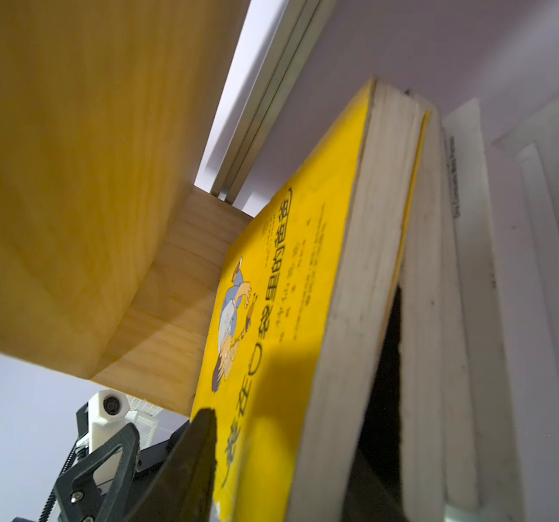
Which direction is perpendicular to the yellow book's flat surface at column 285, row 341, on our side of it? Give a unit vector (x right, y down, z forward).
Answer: x=-0.91, y=-0.34, z=-0.25
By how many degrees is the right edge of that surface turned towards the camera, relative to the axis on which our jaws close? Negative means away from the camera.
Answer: 67
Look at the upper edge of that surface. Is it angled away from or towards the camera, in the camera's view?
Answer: Away.
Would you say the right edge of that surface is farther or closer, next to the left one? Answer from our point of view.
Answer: Closer.
